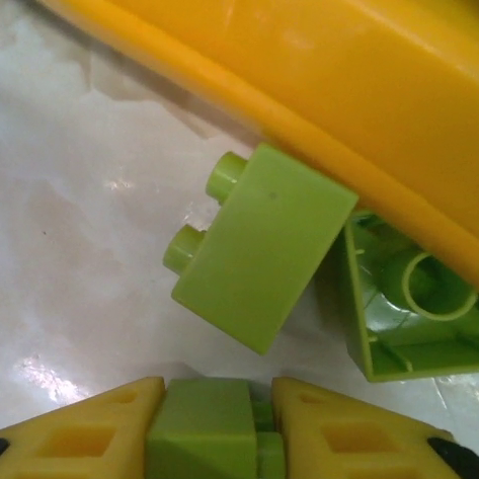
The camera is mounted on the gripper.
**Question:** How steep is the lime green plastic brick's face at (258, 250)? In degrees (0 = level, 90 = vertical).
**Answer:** 1°

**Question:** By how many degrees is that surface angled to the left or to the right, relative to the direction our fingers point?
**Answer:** 9° left

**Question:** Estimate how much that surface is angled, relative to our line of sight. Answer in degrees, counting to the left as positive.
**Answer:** 2

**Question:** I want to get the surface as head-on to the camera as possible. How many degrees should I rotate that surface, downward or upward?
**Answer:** 0°

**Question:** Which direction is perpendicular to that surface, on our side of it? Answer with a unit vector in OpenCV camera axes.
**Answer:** x=-0.08, y=-0.03, z=-1.00

